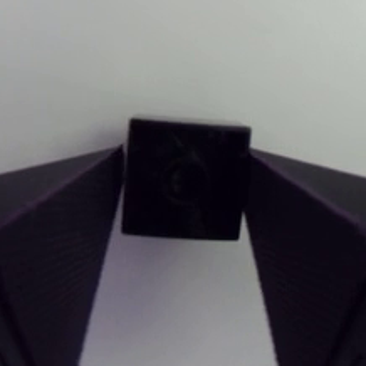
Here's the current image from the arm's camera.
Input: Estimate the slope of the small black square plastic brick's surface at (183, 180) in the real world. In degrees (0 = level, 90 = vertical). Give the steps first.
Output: Normal (right, down, forward): (-0.03, 0.31, -0.95)
Up: (0.01, 0.21, -0.98)
Result: 6°
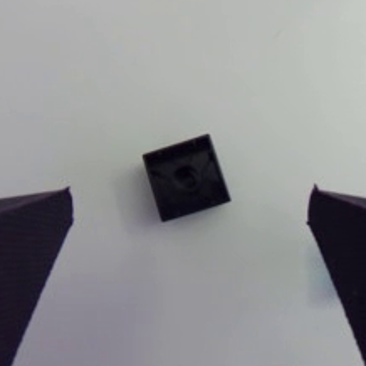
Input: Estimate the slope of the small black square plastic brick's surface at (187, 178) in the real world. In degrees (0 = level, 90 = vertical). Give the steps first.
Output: Normal (right, down, forward): (-0.07, -0.05, -1.00)
Up: (-0.10, -0.05, -0.99)
Result: 2°
